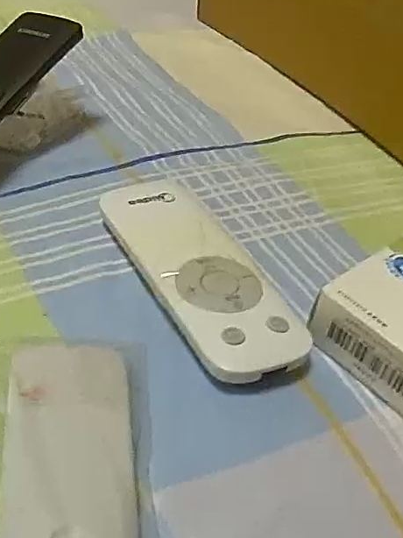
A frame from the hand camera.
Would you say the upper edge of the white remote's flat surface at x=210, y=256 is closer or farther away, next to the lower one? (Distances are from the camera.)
farther away
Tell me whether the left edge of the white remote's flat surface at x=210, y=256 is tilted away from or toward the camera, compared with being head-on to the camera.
toward the camera
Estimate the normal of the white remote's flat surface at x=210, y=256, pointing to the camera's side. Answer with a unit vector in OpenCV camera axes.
x=0.09, y=-0.78, z=-0.62
